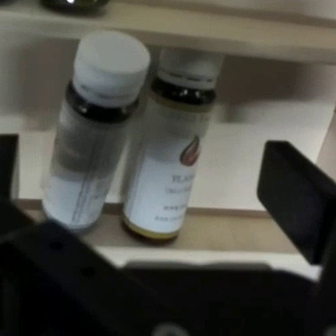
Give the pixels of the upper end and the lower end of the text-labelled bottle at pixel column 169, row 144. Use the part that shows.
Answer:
column 194, row 49 and column 145, row 240
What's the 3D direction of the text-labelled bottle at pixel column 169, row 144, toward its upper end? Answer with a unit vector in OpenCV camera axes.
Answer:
x=0.23, y=-0.86, z=-0.46
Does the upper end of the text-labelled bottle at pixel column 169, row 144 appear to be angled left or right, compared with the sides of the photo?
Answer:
right
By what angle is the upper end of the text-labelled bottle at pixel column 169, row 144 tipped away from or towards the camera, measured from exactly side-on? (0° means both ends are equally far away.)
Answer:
towards by 26°
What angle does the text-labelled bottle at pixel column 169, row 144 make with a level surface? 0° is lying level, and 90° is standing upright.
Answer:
0°
